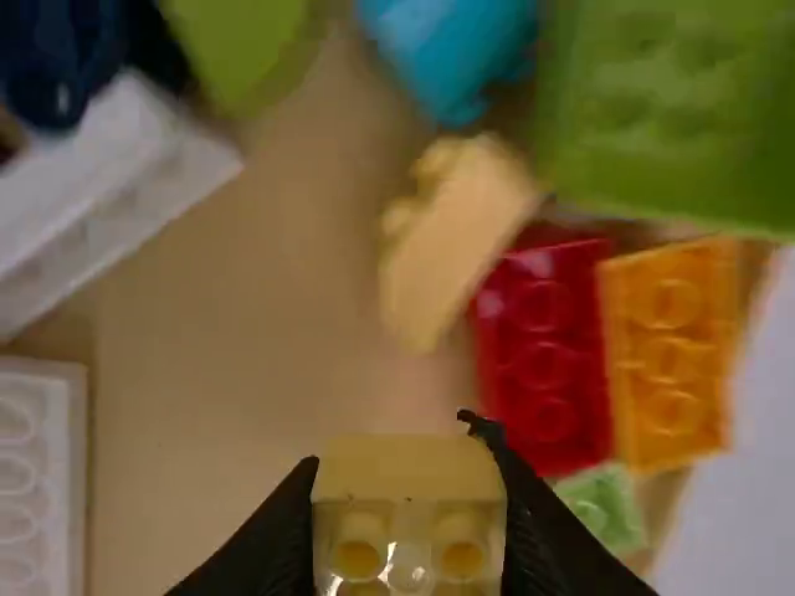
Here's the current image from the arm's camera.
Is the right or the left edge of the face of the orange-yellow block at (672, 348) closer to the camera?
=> Left
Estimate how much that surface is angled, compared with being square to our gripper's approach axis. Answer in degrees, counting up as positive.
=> 10
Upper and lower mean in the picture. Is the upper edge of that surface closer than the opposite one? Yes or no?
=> Yes
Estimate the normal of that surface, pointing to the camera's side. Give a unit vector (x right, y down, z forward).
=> (0.08, 0.27, -0.96)
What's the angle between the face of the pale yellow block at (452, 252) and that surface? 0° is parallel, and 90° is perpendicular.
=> 3 degrees
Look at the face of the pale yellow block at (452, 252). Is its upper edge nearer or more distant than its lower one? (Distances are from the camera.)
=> Nearer
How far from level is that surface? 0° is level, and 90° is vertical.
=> 2 degrees
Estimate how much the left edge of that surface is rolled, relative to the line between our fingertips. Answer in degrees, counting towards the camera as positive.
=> 3
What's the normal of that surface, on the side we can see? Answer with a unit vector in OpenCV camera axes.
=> (0.04, 0.27, -0.96)
